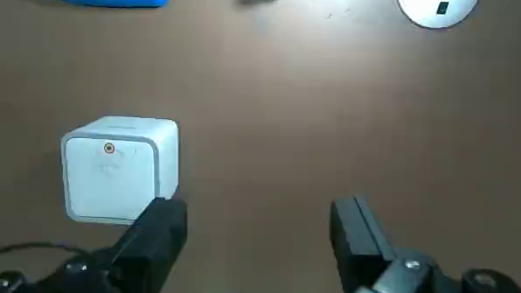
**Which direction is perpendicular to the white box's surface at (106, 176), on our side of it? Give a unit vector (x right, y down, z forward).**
[-0.07, 0.36, -0.93]

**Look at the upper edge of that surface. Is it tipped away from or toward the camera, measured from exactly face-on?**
toward

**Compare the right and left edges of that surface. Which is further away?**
left

